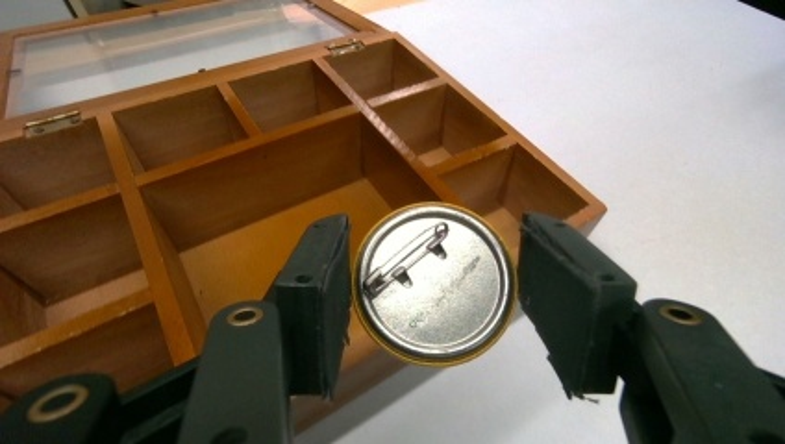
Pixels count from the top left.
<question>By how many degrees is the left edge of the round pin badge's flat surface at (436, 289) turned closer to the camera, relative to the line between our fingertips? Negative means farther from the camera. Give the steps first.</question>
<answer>Normal (right, down, forward): x=0.02, y=-0.31, z=-0.95
Line between the fingertips: x=1.00, y=0.00, z=0.00
Result: 1</answer>
